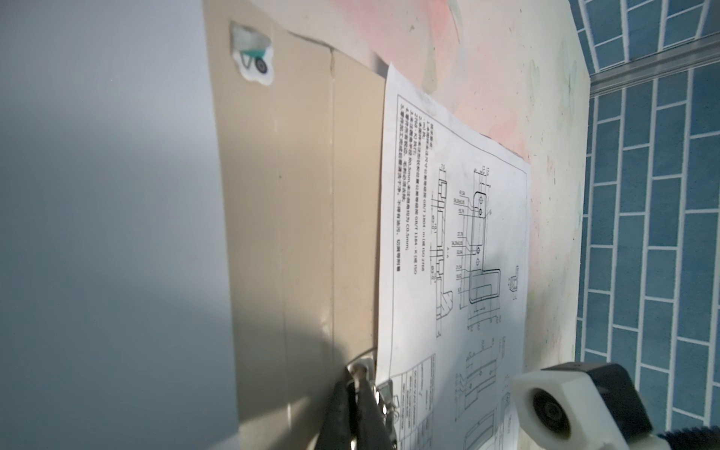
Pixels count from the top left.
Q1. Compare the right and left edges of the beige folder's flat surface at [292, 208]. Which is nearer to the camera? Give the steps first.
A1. Normal (right, down, forward): (0.68, -0.02, -0.73)
Result: The left edge.

